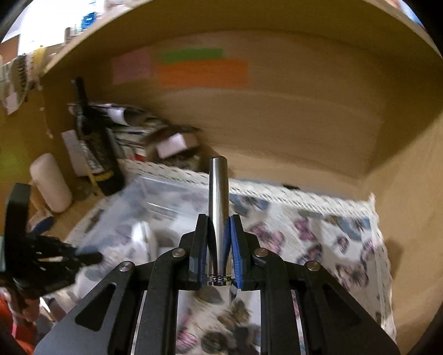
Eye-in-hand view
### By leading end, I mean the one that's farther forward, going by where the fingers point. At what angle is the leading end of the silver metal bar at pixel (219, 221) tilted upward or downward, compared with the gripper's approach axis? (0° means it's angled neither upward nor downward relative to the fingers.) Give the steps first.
Ends: upper (216, 156); lower (221, 285)
Axis, lower to upper (right, down, forward): [-0.04, -0.81, 0.59]
Fingers: [-0.03, -0.25, 0.97]
Result: 40 degrees upward

